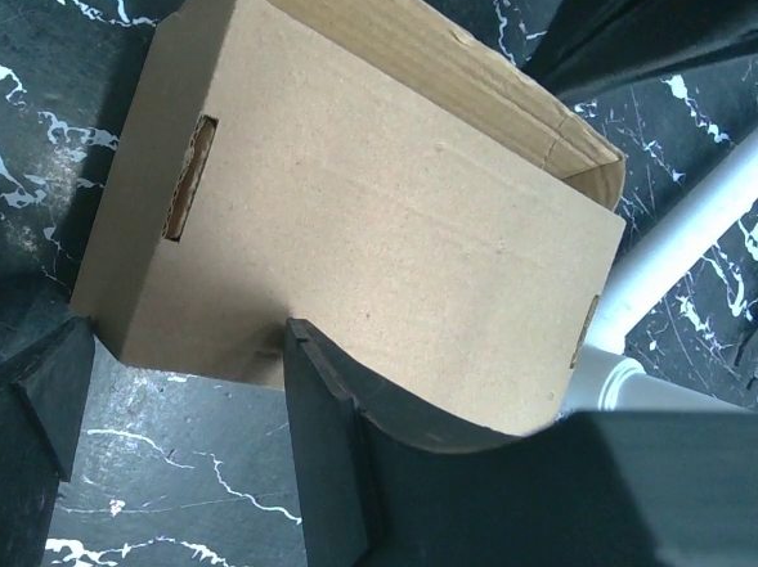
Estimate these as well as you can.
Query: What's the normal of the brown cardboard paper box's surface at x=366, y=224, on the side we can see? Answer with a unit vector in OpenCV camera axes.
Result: x=0.66, y=0.22, z=-0.72
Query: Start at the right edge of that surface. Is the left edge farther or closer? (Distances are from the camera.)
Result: Closer.
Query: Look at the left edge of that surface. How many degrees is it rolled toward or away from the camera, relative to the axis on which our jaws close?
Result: 24° toward.
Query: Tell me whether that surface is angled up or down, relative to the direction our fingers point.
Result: Up.
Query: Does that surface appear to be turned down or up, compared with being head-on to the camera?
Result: Down.
